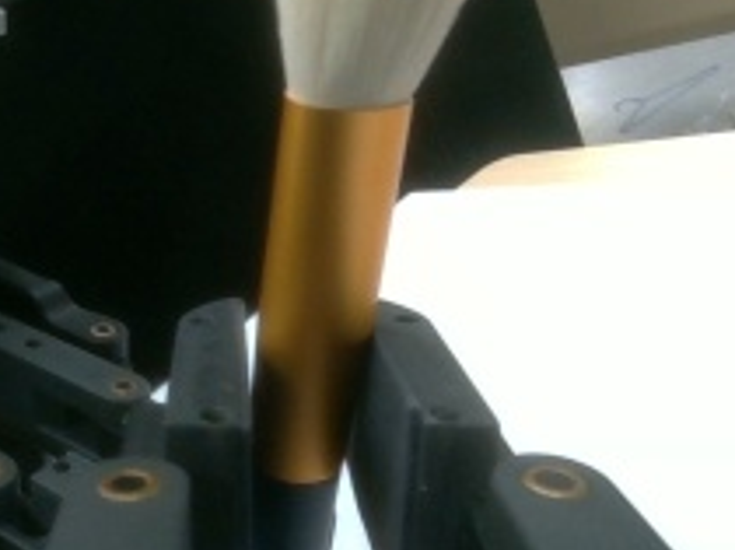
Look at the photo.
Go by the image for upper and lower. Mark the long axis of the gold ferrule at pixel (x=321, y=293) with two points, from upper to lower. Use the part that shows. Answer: (x=353, y=99) and (x=289, y=483)
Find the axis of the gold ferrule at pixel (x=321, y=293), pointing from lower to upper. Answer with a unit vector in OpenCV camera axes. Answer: [0.17, -0.95, -0.27]
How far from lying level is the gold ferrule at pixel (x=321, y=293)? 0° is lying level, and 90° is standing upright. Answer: 55 degrees
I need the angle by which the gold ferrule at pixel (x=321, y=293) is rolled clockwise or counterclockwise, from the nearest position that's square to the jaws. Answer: 6 degrees clockwise
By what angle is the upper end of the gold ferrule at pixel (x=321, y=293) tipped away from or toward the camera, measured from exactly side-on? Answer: 18 degrees toward the camera
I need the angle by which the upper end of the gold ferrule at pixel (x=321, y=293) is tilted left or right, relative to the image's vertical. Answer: 9 degrees right
